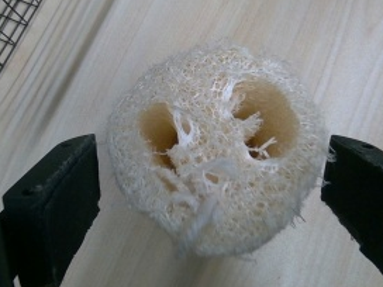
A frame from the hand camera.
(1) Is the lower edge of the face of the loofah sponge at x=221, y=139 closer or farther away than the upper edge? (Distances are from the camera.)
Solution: closer
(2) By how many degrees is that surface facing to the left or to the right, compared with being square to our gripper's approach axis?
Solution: 0 degrees
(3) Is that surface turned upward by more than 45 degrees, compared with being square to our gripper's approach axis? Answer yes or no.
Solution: no
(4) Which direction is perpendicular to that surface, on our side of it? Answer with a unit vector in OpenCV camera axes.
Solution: (0.03, -0.26, -0.97)
